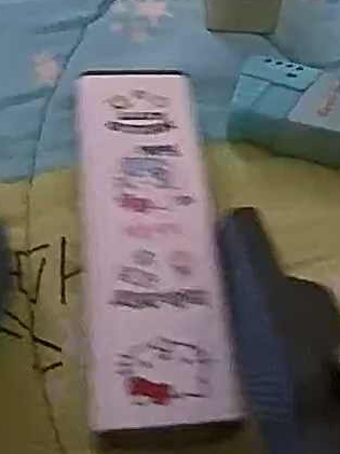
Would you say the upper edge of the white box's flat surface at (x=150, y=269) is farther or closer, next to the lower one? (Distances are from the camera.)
Farther
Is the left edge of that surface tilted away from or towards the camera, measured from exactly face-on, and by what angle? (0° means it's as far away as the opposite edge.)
4 deg towards
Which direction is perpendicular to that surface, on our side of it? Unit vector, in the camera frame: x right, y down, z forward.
x=0.08, y=-0.50, z=-0.86
